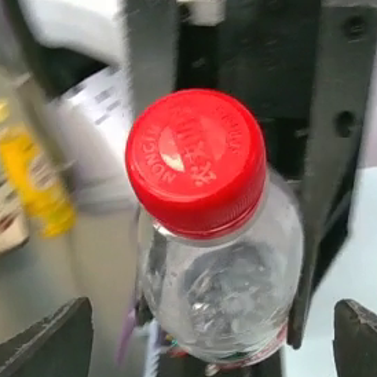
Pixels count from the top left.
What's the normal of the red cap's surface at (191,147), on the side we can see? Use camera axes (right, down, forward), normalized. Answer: x=-0.12, y=-0.38, z=-0.92
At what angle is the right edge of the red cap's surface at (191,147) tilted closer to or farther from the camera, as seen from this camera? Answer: 8 degrees closer
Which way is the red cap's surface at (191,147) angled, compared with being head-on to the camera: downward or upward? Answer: Up
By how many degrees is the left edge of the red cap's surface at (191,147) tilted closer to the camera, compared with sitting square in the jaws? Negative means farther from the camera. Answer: -4
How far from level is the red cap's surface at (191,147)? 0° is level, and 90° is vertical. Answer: 28 degrees
